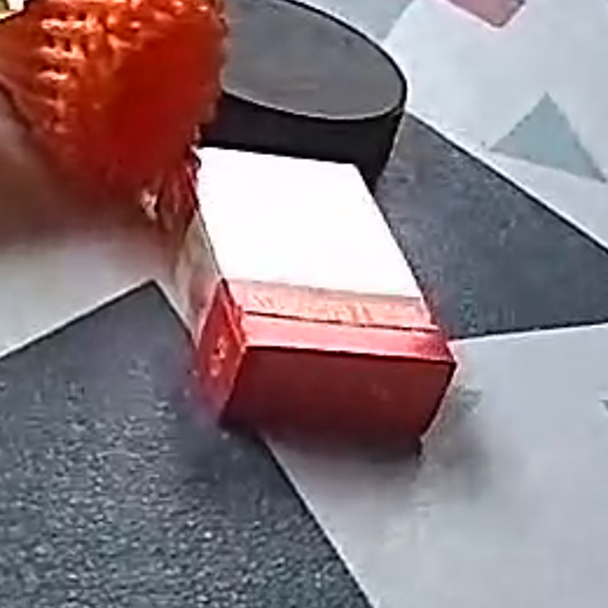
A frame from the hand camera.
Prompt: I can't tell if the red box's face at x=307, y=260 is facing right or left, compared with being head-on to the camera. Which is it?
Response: Right

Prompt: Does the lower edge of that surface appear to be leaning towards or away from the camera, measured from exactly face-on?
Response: Towards

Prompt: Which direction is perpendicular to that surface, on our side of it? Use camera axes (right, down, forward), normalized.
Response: x=0.29, y=-0.79, z=-0.54

